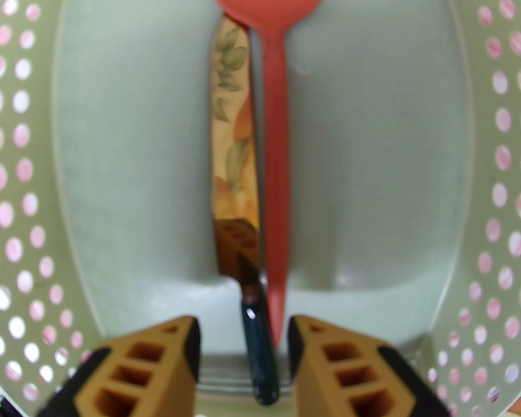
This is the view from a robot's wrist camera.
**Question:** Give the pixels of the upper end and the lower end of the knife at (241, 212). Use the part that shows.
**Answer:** (218, 16) and (265, 405)

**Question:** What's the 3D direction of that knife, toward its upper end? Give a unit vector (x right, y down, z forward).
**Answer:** [-0.10, -0.97, -0.24]

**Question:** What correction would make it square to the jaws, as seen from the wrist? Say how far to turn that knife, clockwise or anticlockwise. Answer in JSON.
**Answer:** {"turn": "clockwise", "degrees": 6}

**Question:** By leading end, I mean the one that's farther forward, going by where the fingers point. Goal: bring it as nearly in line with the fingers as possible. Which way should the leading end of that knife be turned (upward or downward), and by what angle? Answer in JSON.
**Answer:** {"turn": "down", "degrees": 74}

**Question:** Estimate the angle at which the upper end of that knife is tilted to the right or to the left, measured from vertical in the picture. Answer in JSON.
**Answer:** {"direction": "left", "degrees": 7}

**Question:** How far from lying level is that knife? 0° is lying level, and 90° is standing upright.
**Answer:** 3 deg

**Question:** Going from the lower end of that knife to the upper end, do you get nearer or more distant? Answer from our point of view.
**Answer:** nearer

